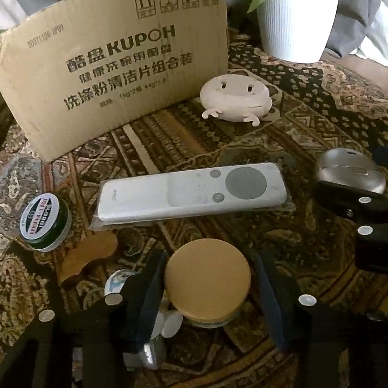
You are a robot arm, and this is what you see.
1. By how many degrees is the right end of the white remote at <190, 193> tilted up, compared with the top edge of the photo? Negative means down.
8
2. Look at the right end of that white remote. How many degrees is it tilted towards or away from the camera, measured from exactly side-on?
towards the camera by 3°
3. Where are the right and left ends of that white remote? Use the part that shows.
<285, 180> and <96, 207>
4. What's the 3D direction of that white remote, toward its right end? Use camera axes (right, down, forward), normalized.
[0.99, -0.14, -0.03]
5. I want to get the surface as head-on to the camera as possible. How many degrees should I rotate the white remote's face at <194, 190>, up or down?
turn it down by 34°
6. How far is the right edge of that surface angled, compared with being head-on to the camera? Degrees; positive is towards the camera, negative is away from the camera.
7
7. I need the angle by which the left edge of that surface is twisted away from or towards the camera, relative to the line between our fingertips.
away from the camera by 3°
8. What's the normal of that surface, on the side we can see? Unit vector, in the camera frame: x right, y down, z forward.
[-0.10, -0.54, -0.83]
